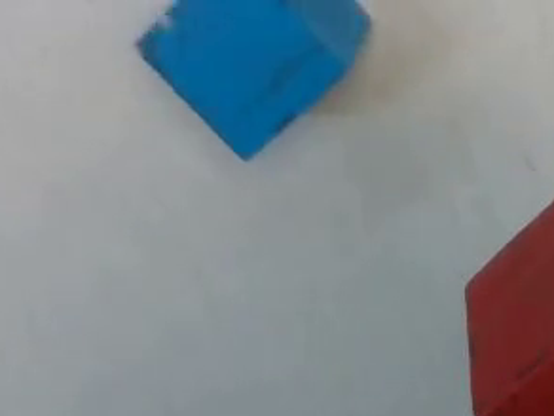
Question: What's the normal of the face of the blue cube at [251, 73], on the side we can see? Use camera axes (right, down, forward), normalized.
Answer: [-0.23, 0.47, -0.85]

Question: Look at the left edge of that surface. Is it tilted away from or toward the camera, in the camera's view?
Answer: away

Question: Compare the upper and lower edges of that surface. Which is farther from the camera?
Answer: lower

